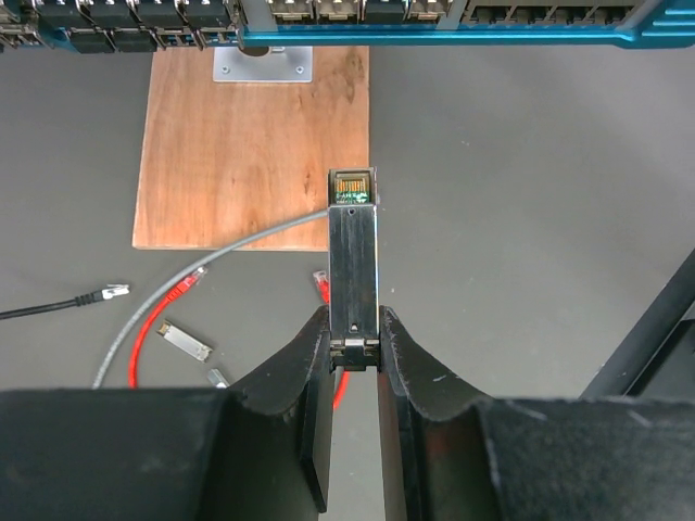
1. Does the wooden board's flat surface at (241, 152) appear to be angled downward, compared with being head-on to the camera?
No.
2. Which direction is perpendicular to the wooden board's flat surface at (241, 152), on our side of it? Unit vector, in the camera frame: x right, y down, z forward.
x=0.00, y=-0.17, z=-0.99
